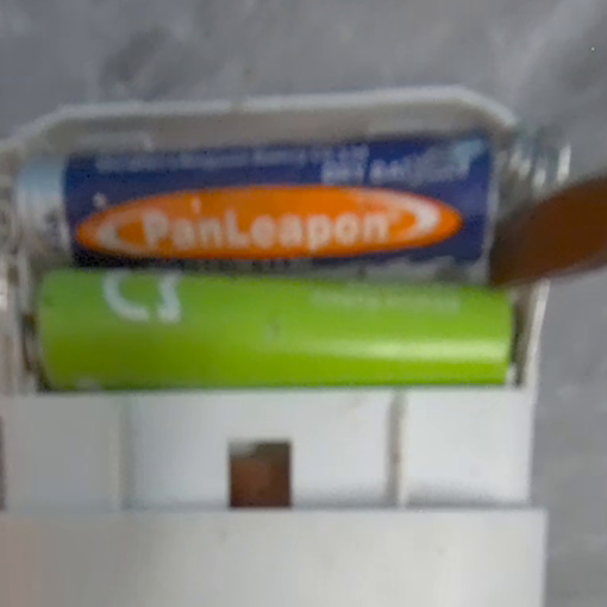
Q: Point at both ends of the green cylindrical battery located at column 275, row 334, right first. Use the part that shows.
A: column 513, row 338 and column 36, row 330
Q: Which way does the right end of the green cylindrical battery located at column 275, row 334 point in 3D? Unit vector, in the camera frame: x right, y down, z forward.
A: (1.00, 0.02, 0.00)
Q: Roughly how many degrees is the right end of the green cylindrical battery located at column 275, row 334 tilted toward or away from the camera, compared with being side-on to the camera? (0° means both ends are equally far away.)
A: 2° toward the camera
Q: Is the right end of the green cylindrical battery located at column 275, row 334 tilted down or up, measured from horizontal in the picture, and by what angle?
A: 1° down
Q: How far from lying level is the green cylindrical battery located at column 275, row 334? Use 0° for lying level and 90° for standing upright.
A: 12°
